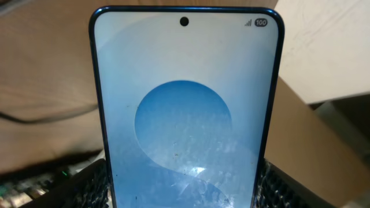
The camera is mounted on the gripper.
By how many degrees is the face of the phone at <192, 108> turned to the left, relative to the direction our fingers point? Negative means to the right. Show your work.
Normal (right, down, forward): [-0.02, 0.28, -0.96]
Fingers: [0.01, -0.44, 0.90]
Result: 1
